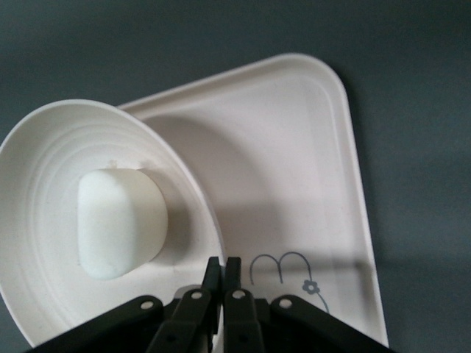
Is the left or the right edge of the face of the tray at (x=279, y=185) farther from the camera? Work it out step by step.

Normal (right, down, forward): [-0.37, 0.08, -0.93]
Result: The left edge.

